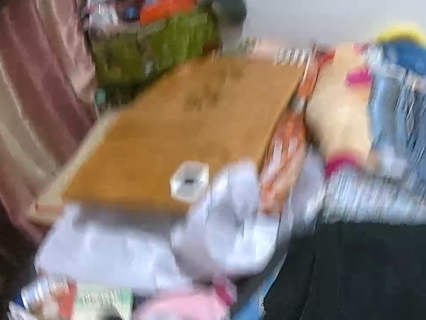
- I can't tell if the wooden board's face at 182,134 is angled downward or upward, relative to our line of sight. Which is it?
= Up.
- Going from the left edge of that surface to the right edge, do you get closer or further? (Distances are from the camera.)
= Closer.
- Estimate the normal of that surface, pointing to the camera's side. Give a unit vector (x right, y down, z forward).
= (-0.18, -0.76, -0.63)
